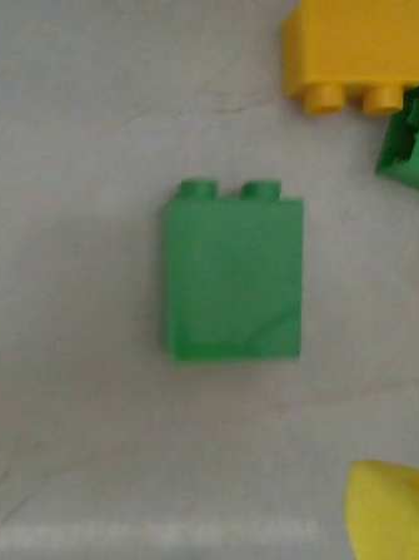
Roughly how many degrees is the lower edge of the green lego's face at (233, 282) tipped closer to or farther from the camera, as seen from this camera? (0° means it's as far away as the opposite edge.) 3 degrees farther from the camera
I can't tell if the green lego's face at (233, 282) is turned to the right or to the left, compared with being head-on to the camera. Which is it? to the right
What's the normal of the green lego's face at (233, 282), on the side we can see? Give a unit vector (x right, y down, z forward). x=0.25, y=0.05, z=-0.97
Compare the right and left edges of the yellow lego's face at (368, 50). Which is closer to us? the left edge
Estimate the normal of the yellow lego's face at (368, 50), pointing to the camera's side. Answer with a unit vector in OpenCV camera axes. x=0.23, y=0.08, z=-0.97
